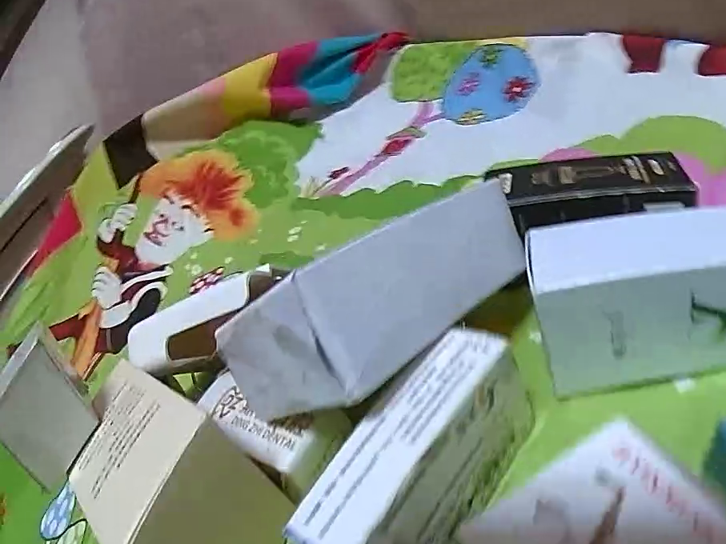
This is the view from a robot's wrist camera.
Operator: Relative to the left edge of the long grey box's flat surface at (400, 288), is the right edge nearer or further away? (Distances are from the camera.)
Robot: Further away
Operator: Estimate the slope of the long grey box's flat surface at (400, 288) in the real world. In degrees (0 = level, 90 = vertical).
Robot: 71 degrees
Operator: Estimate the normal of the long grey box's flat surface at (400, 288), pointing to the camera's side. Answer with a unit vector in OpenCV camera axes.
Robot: x=0.56, y=-0.22, z=-0.80
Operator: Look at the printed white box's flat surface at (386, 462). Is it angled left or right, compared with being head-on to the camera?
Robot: Left
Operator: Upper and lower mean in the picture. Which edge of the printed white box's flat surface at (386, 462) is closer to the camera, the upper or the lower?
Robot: Lower
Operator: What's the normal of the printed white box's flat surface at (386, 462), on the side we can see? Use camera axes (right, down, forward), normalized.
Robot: x=-0.37, y=-0.83, z=-0.42
